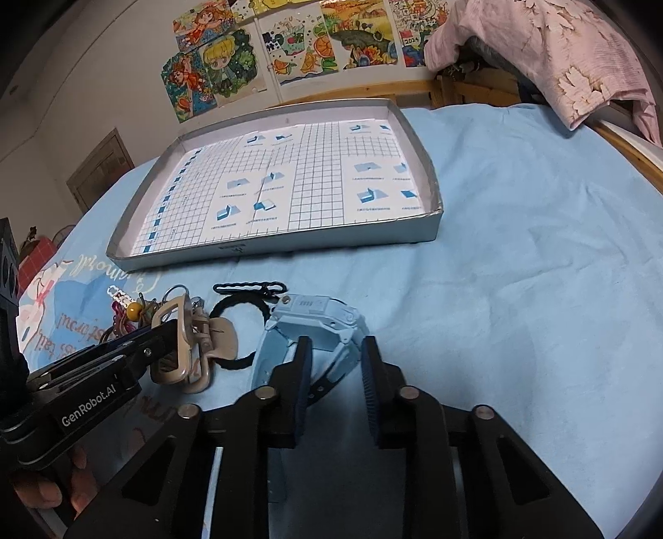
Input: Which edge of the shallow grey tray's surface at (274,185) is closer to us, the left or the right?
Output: the right edge
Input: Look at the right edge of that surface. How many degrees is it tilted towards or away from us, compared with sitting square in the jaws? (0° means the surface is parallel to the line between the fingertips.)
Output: 6° towards us
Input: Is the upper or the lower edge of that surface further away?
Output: the upper edge
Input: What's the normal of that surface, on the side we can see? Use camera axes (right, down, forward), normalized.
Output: (-0.12, -0.51, -0.85)
